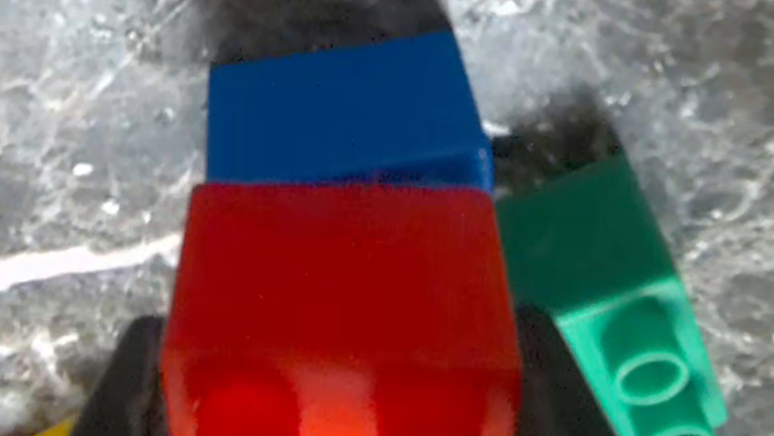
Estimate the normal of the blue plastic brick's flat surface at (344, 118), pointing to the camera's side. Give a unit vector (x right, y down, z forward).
x=-0.06, y=-0.57, z=-0.82
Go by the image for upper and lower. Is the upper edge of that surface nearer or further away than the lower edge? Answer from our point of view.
Further away
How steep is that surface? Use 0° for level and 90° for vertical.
85°
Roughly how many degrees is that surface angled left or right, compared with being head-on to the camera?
Left by 7°
